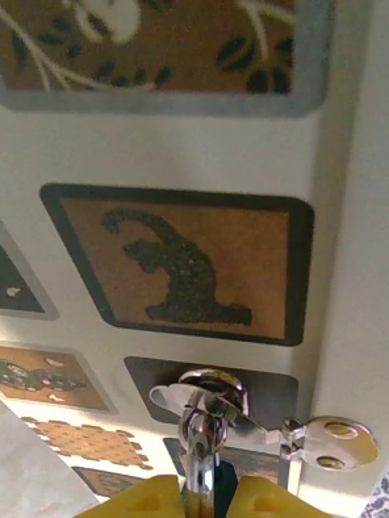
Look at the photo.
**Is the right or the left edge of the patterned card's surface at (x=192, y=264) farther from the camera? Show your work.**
Normal (right, down, forward): [-0.24, 0.73, -0.63]
Result: the left edge

